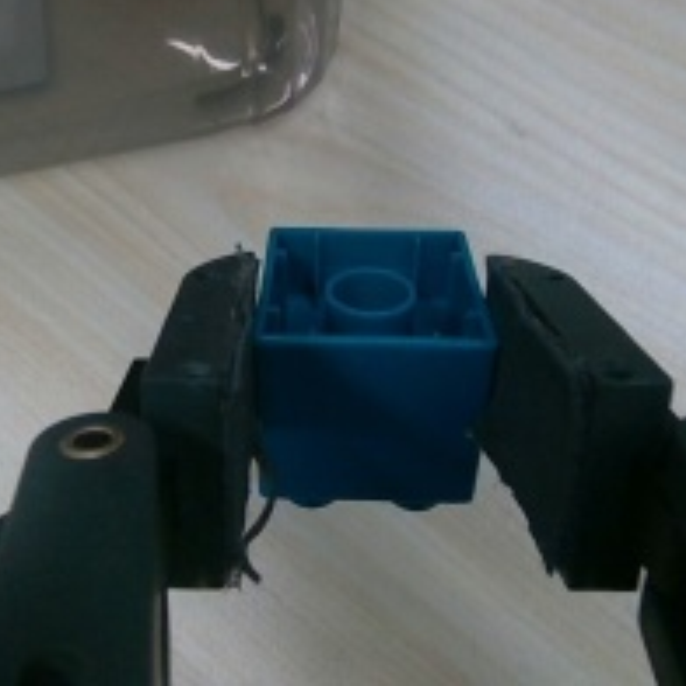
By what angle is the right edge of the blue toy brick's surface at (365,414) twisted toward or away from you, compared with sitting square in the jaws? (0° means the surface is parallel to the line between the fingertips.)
Toward me by 1 degree.
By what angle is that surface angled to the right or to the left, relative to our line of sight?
To the right by 4 degrees.
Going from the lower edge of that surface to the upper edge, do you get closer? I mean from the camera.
Yes.
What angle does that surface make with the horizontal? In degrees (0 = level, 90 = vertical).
43 degrees.
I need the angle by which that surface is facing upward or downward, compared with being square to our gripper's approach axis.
Downward by 6 degrees.
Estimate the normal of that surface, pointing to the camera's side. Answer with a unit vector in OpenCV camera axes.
x=0.03, y=0.49, z=-0.87
